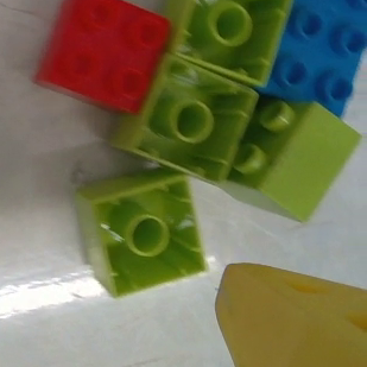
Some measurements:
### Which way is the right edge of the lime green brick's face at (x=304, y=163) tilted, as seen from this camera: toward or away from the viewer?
away

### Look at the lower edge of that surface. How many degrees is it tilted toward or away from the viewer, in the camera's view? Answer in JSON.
{"direction": "away", "degrees": 7}

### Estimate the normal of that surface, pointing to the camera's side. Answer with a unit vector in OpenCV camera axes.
[0.47, 0.15, -0.87]

